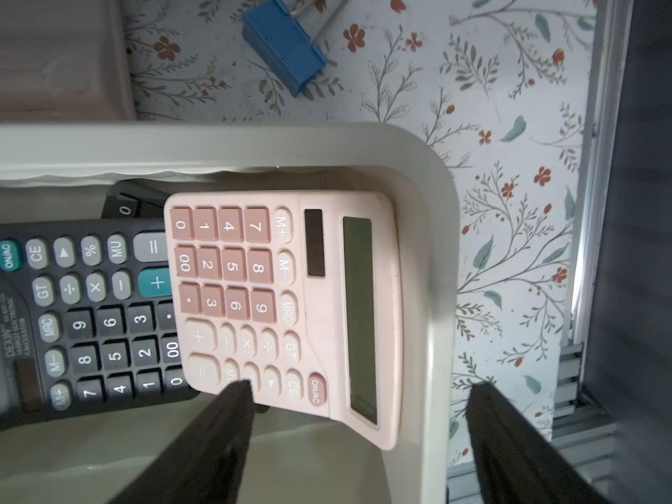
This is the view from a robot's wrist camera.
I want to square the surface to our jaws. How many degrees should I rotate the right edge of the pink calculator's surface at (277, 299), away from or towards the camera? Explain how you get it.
Normal (right, down, forward): (-0.37, 0.22, -0.90)
Line between the fingertips: (1.00, 0.01, -0.09)
Result: turn it 16° away from the camera
